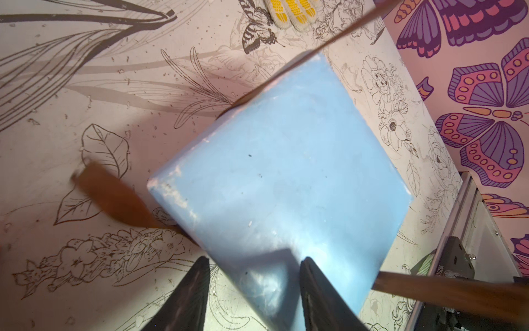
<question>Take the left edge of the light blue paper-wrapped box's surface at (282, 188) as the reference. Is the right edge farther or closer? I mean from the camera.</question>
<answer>farther</answer>
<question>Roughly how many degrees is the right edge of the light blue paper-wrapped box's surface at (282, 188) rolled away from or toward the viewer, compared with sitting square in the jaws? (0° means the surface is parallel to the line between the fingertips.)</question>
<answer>away from the viewer by 26 degrees</answer>
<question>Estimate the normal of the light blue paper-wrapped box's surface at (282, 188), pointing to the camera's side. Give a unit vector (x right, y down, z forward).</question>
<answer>(0.47, -0.18, -0.86)</answer>
